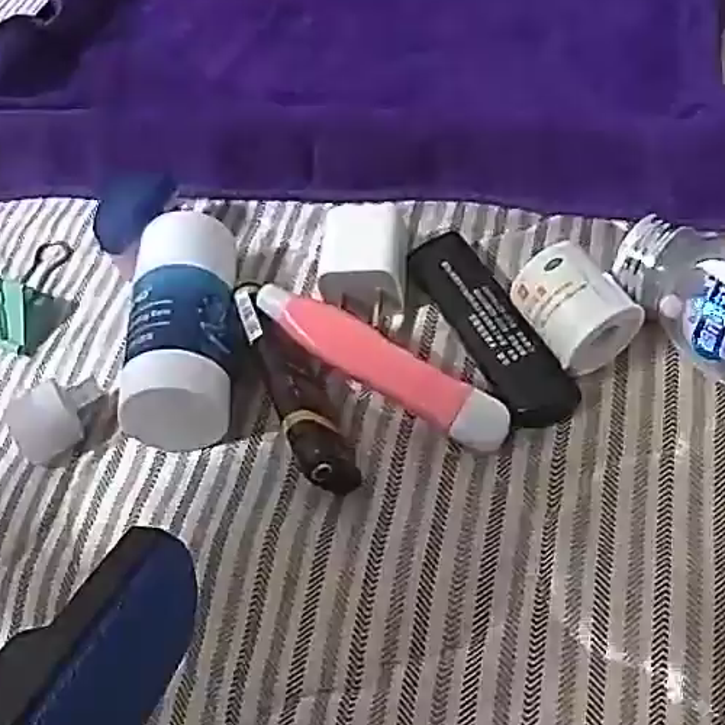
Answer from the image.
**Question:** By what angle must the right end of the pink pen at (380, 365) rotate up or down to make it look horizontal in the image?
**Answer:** turn it up by 30°

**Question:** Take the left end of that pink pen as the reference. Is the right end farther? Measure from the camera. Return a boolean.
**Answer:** false

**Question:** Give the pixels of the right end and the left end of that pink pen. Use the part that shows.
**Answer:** (507, 436) and (256, 290)

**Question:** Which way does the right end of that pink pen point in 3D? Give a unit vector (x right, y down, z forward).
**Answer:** [0.81, 0.47, -0.34]

